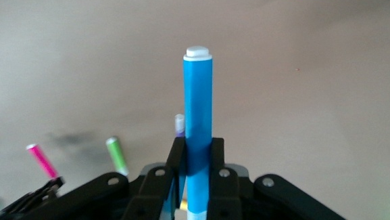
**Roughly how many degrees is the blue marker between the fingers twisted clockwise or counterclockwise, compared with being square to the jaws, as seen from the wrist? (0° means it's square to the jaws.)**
CW by 2°.

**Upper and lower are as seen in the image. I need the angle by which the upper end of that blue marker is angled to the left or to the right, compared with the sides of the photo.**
0°.

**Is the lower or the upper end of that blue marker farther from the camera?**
Lower.

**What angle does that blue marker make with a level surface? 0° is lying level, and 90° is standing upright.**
19°.

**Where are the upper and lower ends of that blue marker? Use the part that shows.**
column 198, row 46 and column 198, row 219

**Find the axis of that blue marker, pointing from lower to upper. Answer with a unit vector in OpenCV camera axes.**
x=-0.01, y=-0.91, z=-0.42

